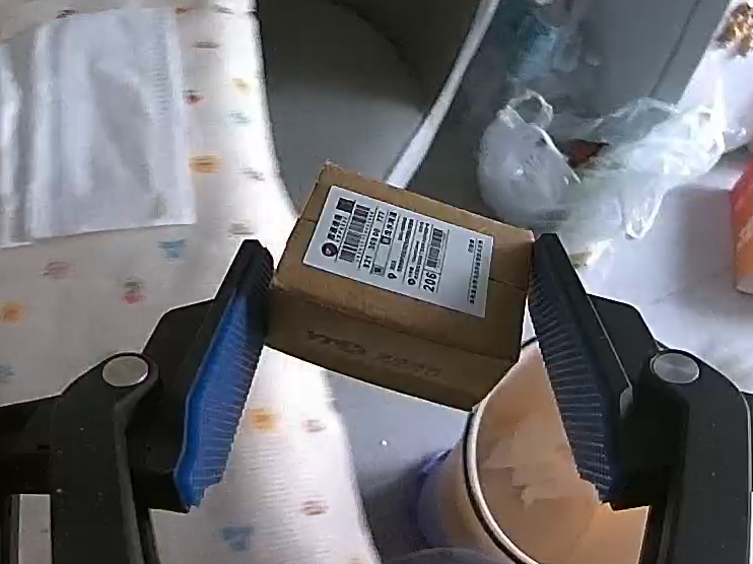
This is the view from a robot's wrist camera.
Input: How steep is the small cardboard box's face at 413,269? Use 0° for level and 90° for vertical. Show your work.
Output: Normal (right, down, forward): (0.23, -0.41, -0.88)
Up: (0.11, -0.48, -0.87)
Result: 8°
